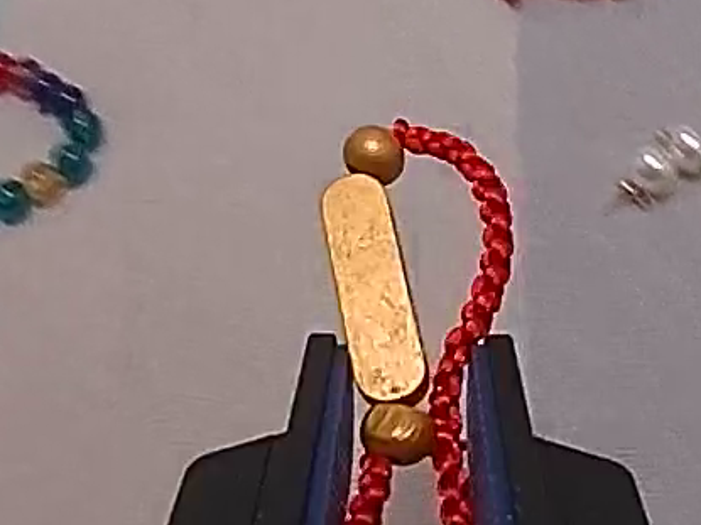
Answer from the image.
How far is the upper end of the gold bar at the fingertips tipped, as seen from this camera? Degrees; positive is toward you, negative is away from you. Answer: -26
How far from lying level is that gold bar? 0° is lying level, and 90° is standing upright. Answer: 4°
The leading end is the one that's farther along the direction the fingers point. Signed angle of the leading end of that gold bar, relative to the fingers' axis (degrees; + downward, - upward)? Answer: -40
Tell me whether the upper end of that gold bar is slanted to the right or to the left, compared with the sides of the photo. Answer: to the left
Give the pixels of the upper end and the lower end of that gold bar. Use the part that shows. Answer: (346, 175) and (399, 403)
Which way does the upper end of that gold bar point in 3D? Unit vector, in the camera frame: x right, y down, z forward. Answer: x=-0.19, y=-0.87, z=0.46
